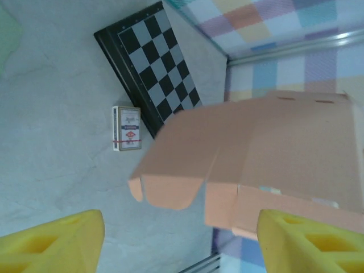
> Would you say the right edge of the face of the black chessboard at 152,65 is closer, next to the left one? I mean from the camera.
No.
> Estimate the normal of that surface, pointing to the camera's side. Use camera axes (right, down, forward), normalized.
(0.79, 0.01, -0.61)
